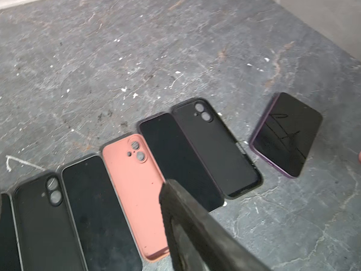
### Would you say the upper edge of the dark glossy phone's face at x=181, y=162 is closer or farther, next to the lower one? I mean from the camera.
Farther.

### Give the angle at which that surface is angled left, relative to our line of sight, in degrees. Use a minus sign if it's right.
-24

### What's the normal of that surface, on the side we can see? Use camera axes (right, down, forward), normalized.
x=0.39, y=-0.34, z=-0.85

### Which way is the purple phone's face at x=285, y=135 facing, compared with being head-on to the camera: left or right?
Right.

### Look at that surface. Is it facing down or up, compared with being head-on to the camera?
Up.

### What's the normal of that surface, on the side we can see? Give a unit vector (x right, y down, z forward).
x=0.37, y=-0.36, z=-0.85

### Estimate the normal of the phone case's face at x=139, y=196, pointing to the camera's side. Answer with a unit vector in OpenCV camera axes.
x=0.37, y=-0.35, z=-0.86

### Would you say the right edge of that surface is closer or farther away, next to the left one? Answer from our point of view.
Farther away.

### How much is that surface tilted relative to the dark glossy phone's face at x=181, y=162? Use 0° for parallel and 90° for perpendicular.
1°.

